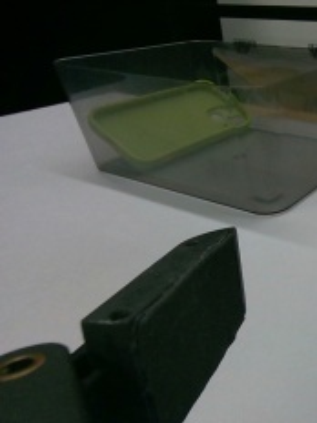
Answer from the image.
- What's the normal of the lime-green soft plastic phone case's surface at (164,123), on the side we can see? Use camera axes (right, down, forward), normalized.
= x=-0.75, y=0.46, z=-0.47
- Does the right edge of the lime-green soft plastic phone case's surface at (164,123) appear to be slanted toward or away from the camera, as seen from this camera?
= toward the camera
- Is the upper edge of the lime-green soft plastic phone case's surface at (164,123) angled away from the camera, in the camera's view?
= no
